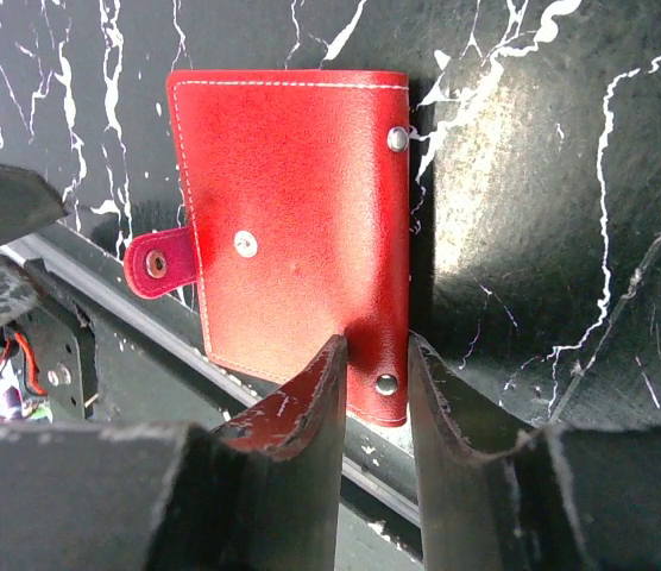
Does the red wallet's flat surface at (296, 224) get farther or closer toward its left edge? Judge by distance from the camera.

Farther.

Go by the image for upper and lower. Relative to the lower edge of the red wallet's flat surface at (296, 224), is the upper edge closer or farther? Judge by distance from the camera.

Closer.

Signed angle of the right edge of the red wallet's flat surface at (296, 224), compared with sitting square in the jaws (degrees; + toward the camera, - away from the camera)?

24

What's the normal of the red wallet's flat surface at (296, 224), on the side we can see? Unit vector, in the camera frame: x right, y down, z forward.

x=-0.51, y=0.32, z=-0.80

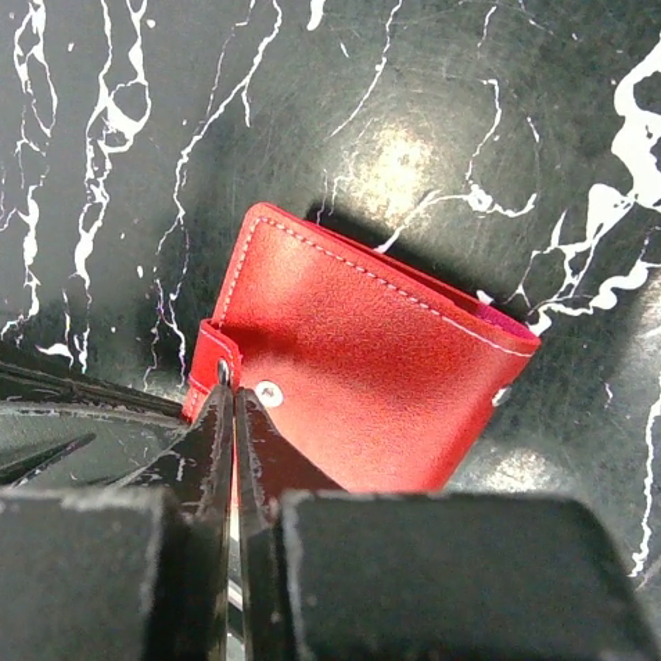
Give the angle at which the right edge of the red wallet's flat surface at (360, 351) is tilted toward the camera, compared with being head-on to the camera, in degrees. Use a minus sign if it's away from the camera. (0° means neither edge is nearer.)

22

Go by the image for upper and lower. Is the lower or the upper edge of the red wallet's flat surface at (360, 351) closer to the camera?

Upper.

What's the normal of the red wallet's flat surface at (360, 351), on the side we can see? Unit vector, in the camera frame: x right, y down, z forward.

x=-0.40, y=0.29, z=-0.87

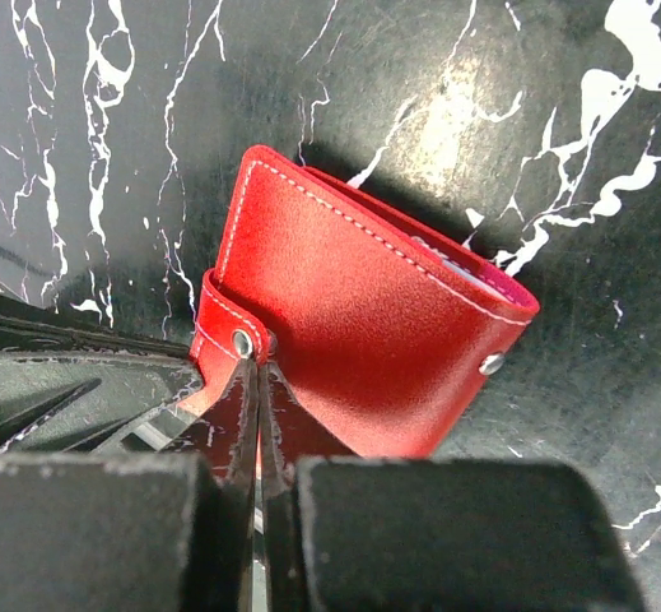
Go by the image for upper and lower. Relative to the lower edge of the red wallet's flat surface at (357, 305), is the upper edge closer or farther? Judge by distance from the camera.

Closer.

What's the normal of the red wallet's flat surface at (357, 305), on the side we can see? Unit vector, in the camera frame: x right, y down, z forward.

x=-0.51, y=0.32, z=-0.80

